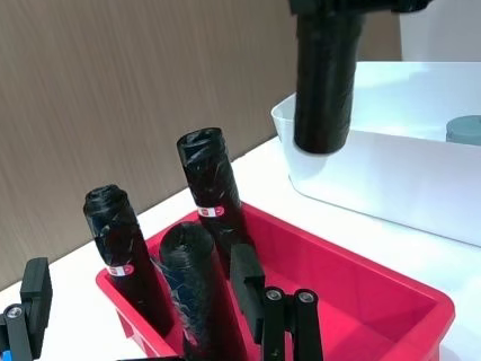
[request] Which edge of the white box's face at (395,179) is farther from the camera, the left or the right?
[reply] the left edge
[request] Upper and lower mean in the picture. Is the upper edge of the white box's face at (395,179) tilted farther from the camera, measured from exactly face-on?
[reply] no
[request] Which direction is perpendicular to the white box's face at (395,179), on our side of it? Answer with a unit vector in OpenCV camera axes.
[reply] [-0.64, 0.55, -0.54]
